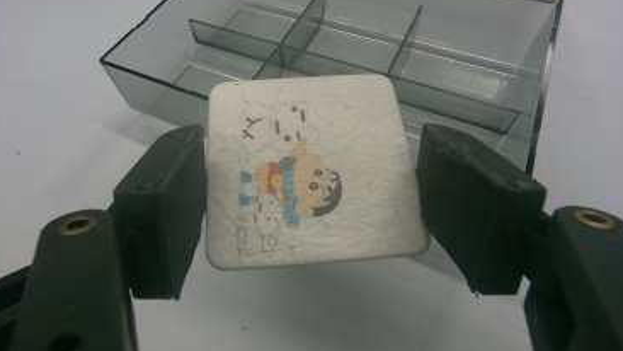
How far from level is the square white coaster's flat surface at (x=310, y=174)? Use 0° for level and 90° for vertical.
11°
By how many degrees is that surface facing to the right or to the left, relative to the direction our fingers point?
0°
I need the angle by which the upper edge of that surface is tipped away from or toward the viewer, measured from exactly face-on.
21° away from the viewer
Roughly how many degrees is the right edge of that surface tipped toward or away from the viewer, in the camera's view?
4° away from the viewer
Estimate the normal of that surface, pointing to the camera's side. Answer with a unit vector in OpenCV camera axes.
[0.07, -0.36, -0.93]
